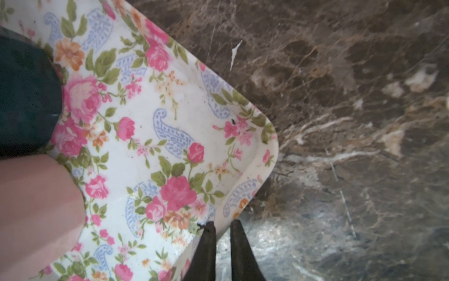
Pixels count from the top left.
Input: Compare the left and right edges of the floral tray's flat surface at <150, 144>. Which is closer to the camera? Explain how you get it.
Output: Normal (right, down, forward): x=-0.13, y=0.09, z=-0.99
Result: right
